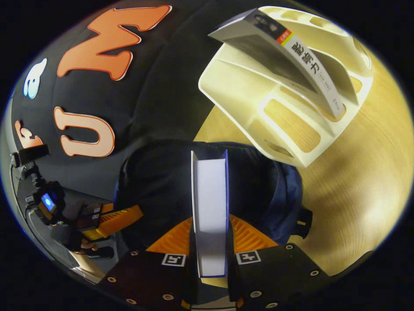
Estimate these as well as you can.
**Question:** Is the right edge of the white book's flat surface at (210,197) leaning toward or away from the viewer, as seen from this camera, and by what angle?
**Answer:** 0°

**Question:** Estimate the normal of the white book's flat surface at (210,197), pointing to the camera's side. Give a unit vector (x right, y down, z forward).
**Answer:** (-0.03, -0.22, -0.97)

